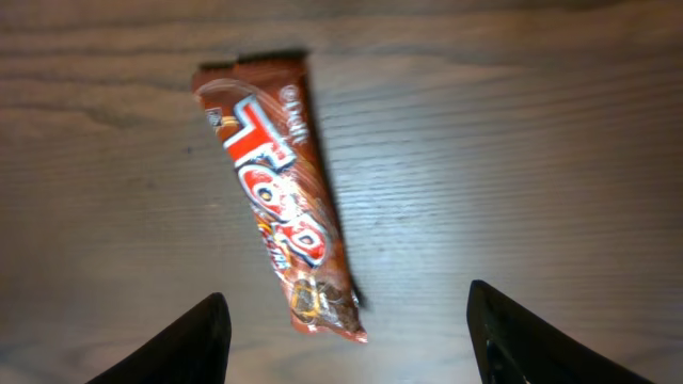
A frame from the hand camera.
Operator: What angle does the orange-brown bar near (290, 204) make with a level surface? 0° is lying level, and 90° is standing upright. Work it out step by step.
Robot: Ends: upper (241, 55); lower (340, 352)
Axis, lower to upper (right, down, forward): x=-0.21, y=-0.85, z=-0.48
Up: x=-0.12, y=0.53, z=-0.84
Result: 1 degree
